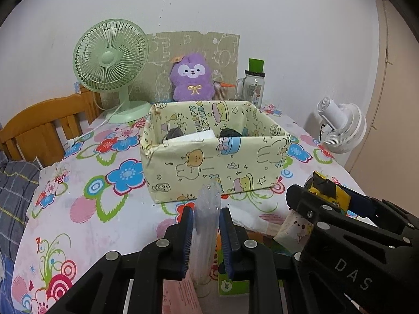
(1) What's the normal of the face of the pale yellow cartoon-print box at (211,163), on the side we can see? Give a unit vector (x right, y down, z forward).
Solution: [0.24, 0.58, -0.78]
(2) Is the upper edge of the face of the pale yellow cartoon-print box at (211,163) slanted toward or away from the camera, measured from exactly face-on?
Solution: Toward the camera
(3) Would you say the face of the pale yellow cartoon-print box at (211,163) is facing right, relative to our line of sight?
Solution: Yep
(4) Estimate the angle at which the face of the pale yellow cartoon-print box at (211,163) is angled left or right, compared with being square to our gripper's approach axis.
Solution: 13° right
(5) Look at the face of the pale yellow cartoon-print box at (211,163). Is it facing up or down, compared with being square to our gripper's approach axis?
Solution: Down
